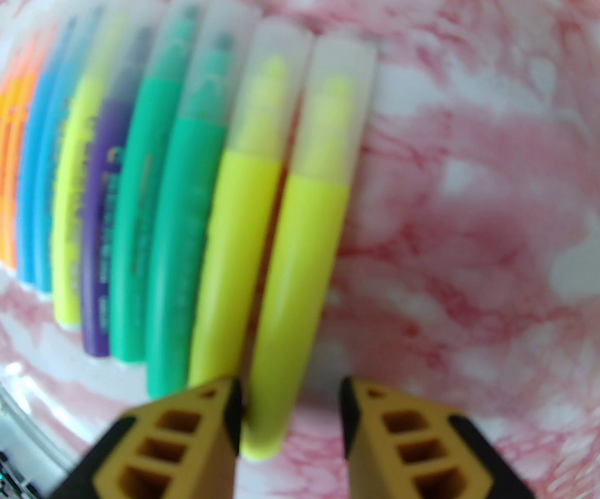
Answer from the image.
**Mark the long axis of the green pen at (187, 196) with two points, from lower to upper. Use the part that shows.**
(169, 399) and (237, 0)

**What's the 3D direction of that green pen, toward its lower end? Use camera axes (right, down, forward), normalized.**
x=-0.20, y=0.96, z=0.18

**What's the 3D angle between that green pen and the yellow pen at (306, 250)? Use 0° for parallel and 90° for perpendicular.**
2°

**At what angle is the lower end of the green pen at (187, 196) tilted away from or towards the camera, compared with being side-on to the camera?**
7° away

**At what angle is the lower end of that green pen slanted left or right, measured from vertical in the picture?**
10° left

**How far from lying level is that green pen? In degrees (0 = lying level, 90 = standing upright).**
5°

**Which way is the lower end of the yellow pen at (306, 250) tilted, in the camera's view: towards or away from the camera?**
away

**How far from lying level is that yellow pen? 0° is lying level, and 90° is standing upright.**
7°

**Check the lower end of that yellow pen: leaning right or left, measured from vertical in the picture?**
left

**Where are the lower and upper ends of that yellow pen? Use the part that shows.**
(254, 459) and (353, 37)

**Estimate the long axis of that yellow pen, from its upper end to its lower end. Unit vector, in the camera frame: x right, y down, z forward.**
x=-0.22, y=0.96, z=0.15

